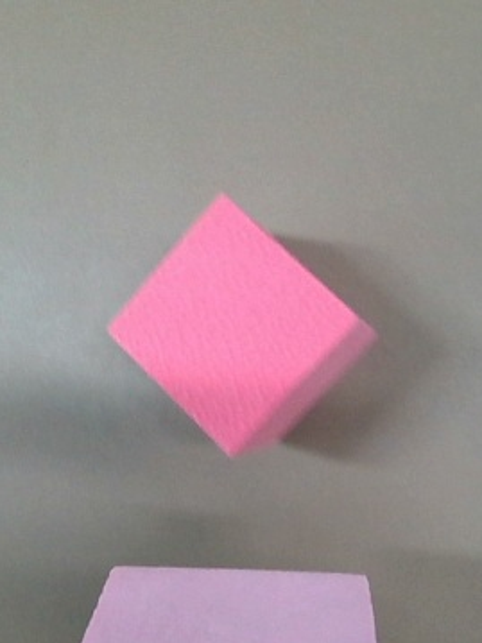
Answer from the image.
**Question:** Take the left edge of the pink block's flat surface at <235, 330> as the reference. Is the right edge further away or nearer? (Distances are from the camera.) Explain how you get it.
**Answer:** Normal (right, down, forward): x=-0.32, y=-0.14, z=-0.94
Result: nearer

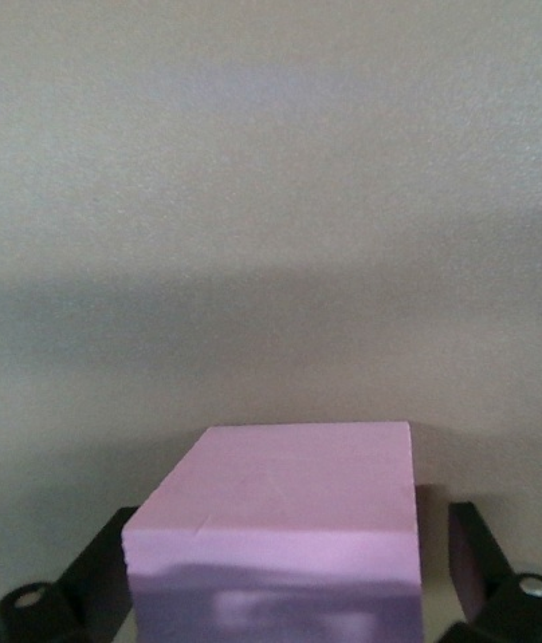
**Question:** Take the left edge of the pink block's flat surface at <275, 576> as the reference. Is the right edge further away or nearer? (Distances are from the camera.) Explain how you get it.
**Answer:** Normal (right, down, forward): x=-0.23, y=0.17, z=-0.96
Result: nearer

